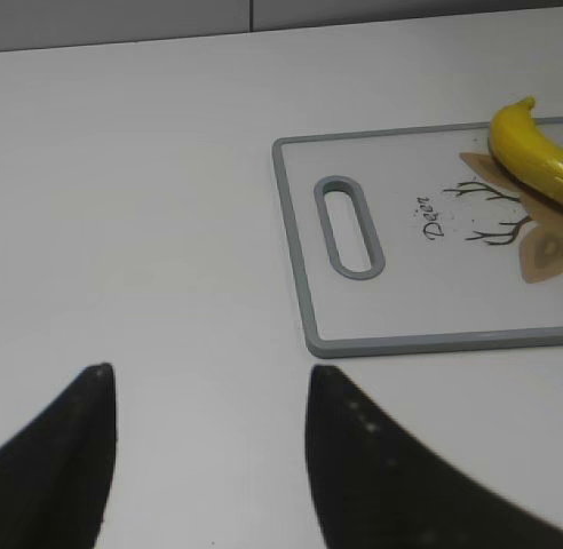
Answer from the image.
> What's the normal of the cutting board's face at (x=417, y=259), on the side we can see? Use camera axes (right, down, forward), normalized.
[0.05, -0.62, -0.79]
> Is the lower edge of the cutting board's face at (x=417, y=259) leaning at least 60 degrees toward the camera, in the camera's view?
nope
